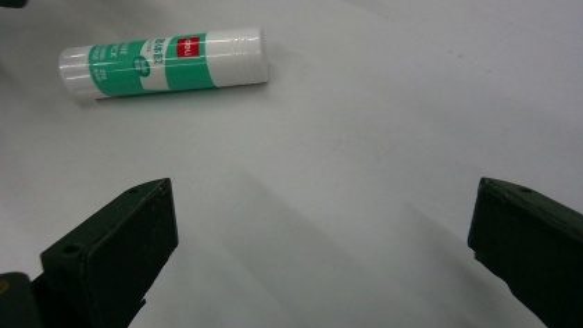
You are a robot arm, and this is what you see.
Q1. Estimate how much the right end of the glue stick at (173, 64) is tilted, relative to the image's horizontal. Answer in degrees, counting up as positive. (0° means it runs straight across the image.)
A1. 8

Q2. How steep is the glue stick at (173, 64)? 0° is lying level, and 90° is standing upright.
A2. 1 deg

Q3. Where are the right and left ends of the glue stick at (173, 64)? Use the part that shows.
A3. (266, 52) and (62, 79)

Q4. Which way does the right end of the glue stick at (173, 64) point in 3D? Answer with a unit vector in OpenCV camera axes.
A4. x=0.99, y=-0.11, z=-0.06

